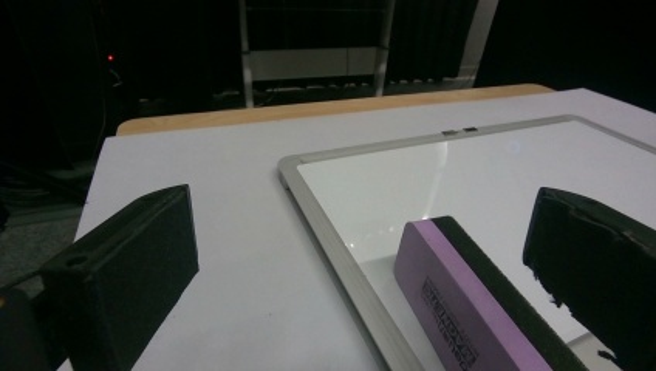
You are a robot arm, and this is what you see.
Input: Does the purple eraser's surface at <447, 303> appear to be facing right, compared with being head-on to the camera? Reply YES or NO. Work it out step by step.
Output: Normal (right, down, forward): x=-0.96, y=0.08, z=-0.27
Result: NO
